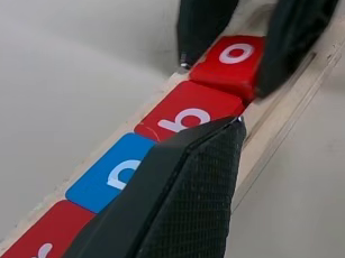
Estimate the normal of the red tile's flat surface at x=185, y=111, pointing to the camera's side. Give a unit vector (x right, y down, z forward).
x=-0.30, y=-0.67, z=-0.68
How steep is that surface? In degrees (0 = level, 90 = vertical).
1°
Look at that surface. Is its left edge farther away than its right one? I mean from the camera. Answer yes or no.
Yes
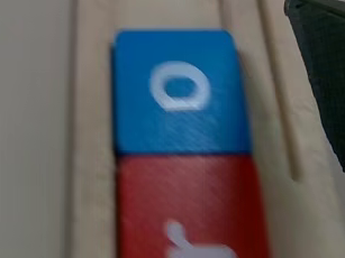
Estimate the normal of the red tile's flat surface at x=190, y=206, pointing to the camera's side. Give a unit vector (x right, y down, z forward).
x=0.15, y=-0.23, z=-0.96
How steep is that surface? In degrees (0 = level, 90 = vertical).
1°
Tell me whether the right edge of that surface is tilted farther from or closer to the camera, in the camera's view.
Farther from the camera
